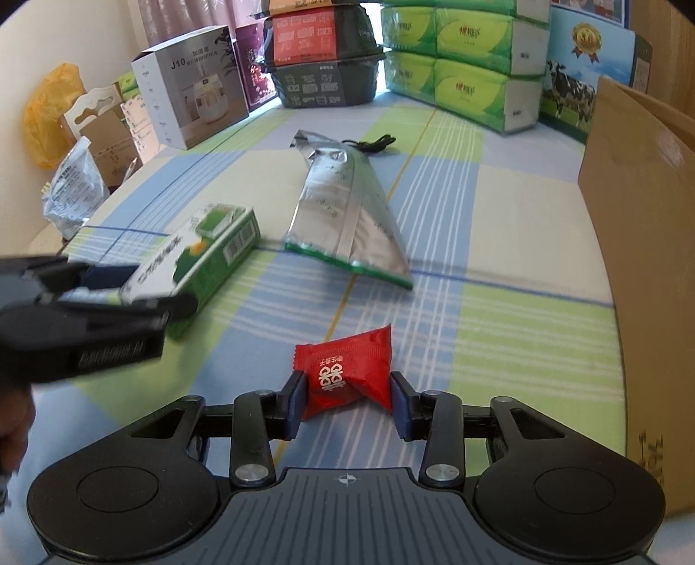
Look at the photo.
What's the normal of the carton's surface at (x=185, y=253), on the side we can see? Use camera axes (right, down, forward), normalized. x=-0.03, y=-0.67, z=-0.74
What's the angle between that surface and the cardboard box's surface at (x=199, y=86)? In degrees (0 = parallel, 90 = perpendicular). 88°
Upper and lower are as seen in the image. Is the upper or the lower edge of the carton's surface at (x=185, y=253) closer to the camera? the lower edge
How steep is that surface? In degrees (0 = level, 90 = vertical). 4°
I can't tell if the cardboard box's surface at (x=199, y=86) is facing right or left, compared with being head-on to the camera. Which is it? right
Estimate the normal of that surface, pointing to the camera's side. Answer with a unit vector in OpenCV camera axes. x=0.77, y=0.43, z=-0.46
